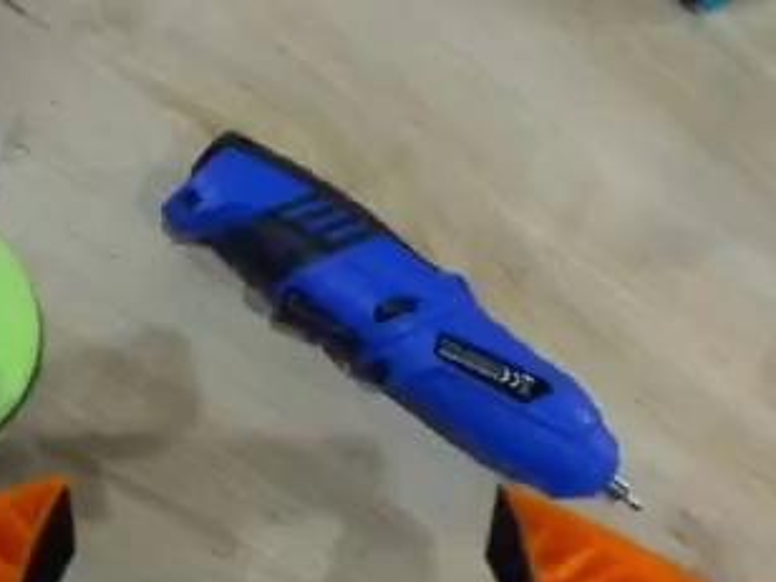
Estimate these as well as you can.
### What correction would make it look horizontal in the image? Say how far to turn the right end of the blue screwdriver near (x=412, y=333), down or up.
turn it up by 38 degrees

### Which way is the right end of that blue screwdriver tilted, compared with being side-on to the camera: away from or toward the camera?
away from the camera

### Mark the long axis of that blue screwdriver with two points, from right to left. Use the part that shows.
(x=637, y=511) and (x=194, y=162)

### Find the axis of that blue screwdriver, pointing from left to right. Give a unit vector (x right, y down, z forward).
(0.77, 0.61, 0.18)

